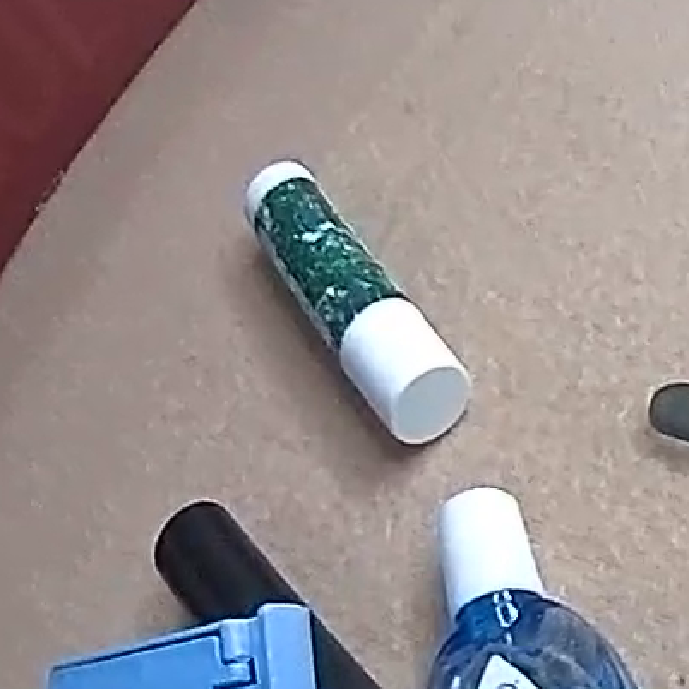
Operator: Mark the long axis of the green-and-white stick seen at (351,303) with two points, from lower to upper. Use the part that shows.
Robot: (449,432) and (260,171)
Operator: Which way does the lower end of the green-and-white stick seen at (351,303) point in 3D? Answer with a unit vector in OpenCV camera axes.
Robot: [0.43, 0.57, -0.70]
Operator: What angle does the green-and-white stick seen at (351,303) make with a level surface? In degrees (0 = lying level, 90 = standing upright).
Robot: 2°.
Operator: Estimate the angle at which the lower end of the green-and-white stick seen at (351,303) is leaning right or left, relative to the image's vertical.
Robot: Right by 36°.
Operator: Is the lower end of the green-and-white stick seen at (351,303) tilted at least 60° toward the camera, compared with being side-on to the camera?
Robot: No.
